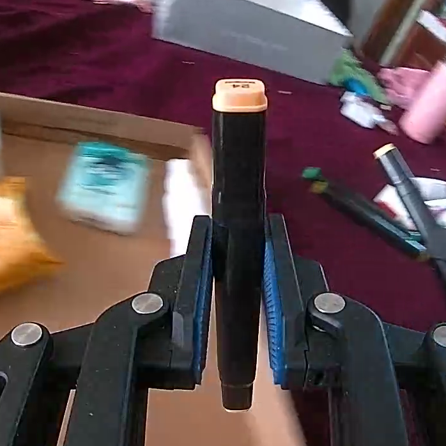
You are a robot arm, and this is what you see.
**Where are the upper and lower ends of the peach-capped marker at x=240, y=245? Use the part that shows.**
x=239, y=78 and x=240, y=410

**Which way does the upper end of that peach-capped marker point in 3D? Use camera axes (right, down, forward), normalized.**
[-0.01, -0.92, -0.38]

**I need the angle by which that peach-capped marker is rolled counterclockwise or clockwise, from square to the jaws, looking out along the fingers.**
counterclockwise by 1 degree

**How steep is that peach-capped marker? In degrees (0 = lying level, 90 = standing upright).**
56 degrees

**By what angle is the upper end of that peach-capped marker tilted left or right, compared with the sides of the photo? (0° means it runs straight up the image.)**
0 degrees

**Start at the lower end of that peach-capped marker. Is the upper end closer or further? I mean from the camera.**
closer

